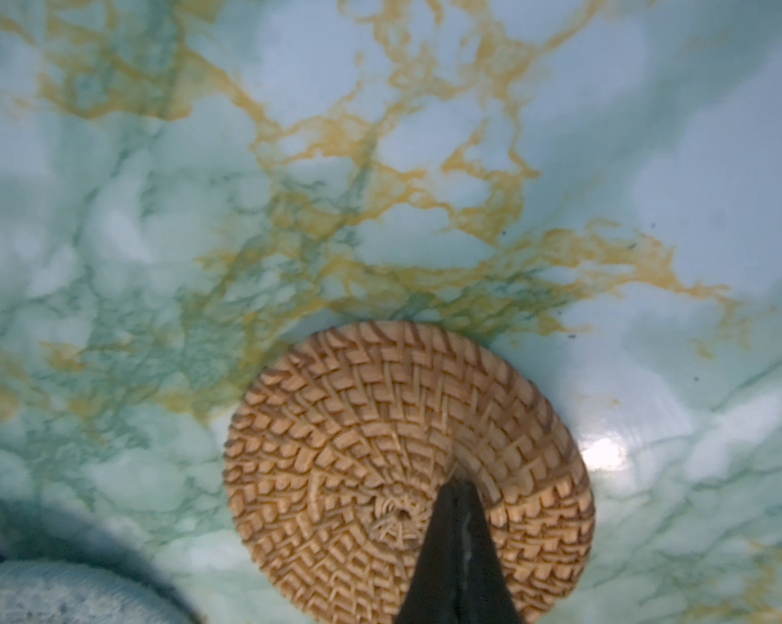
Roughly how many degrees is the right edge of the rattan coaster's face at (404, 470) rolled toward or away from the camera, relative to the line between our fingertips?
7 degrees toward

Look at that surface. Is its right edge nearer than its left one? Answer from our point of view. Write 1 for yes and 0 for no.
1

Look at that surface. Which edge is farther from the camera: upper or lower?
lower

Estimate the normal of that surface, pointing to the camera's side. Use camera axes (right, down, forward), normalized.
[-0.27, 0.24, -0.93]

